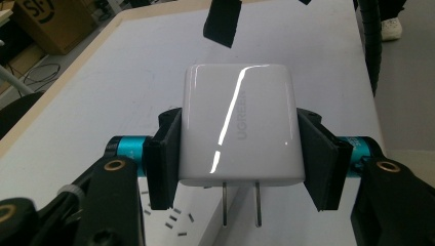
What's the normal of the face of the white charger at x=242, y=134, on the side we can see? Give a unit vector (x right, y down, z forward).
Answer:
(0.03, -0.36, -0.93)
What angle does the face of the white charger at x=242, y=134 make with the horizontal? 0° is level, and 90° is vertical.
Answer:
24 degrees
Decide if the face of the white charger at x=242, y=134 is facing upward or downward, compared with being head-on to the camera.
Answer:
Upward
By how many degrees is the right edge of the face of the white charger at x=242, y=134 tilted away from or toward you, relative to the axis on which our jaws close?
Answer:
Away from me by 2 degrees
